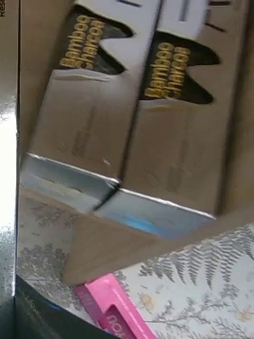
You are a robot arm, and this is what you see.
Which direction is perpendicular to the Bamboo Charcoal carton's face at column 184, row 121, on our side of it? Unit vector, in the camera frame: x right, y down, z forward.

(0.38, -0.41, -0.83)

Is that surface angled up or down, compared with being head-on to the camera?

Up

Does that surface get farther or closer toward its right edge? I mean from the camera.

Farther

